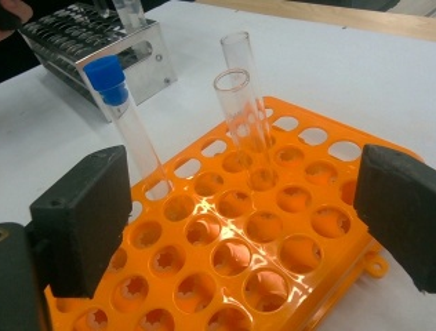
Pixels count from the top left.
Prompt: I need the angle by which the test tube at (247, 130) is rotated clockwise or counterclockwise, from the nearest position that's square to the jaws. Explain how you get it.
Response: Ends: lower (265, 189); upper (229, 69)
Axis, upper to lower (right, down, forward): x=0.28, y=0.63, z=0.72
Fingers: x=0.01, y=-0.31, z=0.95
Result: CCW by 19 degrees

